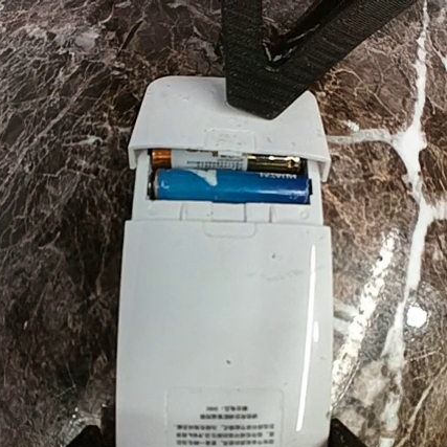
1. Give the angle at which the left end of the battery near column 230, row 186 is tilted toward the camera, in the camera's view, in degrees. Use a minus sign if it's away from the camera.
2
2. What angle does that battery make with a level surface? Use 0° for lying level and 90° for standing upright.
0°
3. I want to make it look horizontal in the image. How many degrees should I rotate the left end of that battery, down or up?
turn it down by 3°
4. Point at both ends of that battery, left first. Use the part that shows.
column 150, row 183 and column 310, row 192
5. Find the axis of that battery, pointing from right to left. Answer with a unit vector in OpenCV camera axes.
x=-1.00, y=-0.05, z=-0.01
